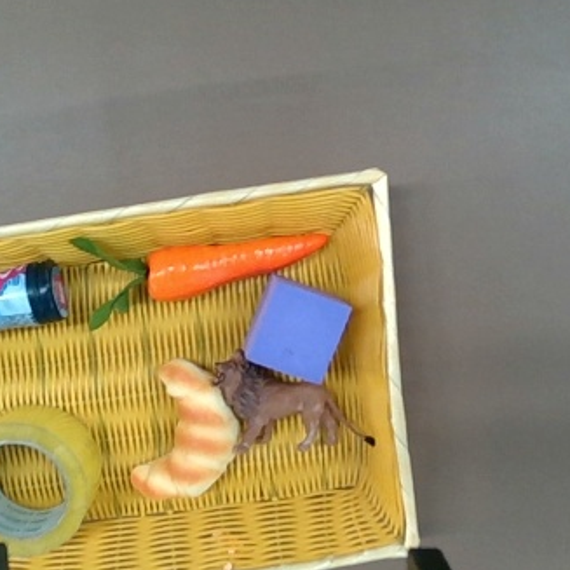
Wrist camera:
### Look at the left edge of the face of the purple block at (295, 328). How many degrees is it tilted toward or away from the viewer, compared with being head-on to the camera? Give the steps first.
Normal (right, down, forward): [0.01, 0.09, -1.00]
Result: 1 deg toward the viewer

